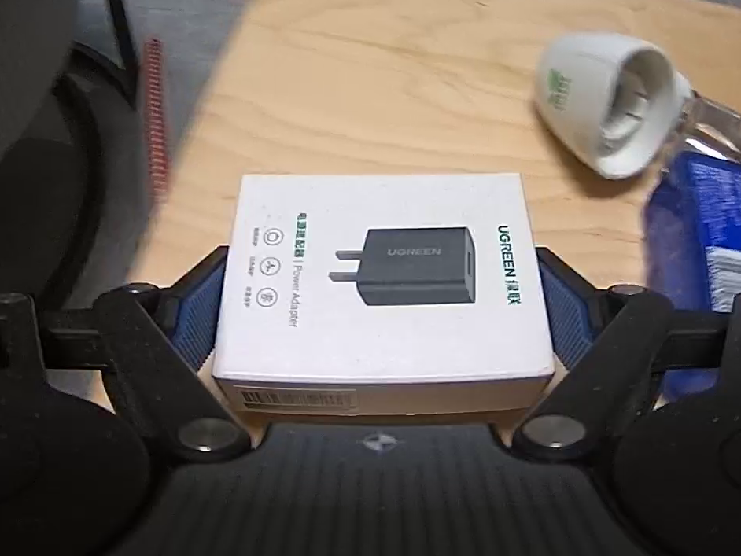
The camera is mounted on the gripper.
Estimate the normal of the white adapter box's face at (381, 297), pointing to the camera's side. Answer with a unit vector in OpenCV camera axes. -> [-0.02, -0.50, -0.87]
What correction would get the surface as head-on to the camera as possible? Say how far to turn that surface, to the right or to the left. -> 0°
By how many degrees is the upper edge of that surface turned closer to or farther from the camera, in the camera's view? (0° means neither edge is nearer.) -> 28° farther from the camera
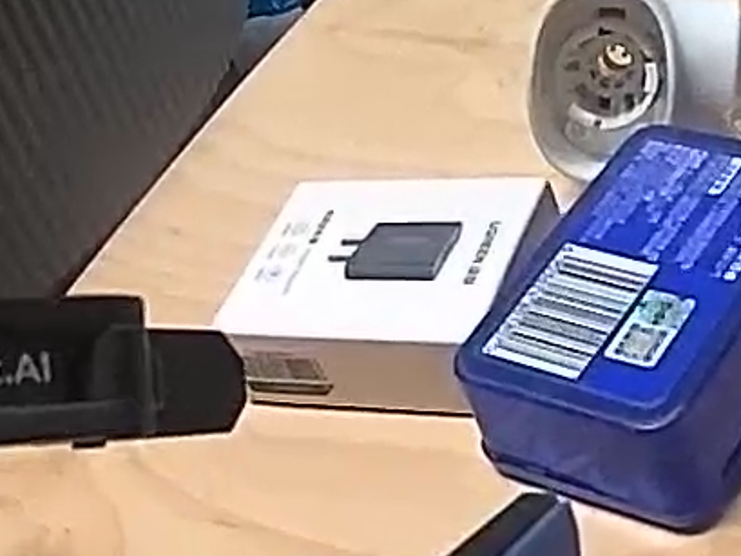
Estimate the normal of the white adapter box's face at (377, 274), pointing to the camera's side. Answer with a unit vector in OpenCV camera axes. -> [-0.35, -0.72, -0.61]
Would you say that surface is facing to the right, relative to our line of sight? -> no
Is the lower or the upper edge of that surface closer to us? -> the lower edge
